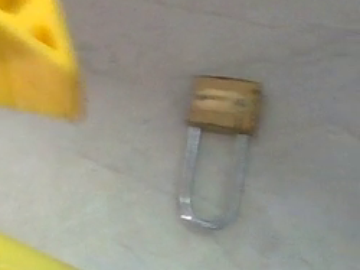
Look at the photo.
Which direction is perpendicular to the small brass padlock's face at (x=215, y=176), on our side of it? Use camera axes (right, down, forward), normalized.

[-0.21, -0.27, -0.94]

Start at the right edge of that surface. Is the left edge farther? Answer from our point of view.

Yes

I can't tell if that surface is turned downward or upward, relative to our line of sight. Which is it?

Upward

